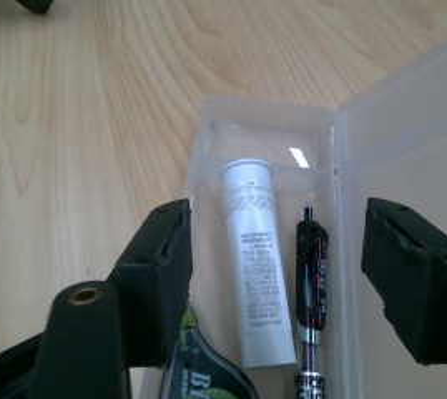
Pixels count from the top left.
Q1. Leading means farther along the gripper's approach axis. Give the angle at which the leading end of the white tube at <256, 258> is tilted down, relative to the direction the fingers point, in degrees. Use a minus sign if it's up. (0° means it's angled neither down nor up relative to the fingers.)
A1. -47

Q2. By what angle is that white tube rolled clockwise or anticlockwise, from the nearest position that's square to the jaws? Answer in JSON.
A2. {"direction": "anticlockwise", "degrees": 10}

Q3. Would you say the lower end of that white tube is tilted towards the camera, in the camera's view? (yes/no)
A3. Yes

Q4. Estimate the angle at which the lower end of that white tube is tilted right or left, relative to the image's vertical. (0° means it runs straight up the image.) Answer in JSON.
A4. {"direction": "right", "degrees": 8}

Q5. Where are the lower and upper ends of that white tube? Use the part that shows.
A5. <272, 366> and <242, 159>

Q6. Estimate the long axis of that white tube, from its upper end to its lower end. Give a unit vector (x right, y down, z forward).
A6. (0.10, 0.90, -0.42)

